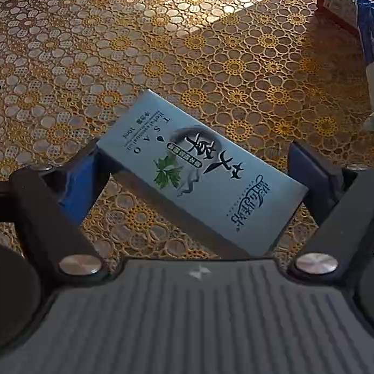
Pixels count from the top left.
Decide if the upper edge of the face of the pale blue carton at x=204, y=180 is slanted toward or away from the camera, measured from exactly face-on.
away

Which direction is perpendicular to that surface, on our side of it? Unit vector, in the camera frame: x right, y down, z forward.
[-0.08, -0.33, -0.94]

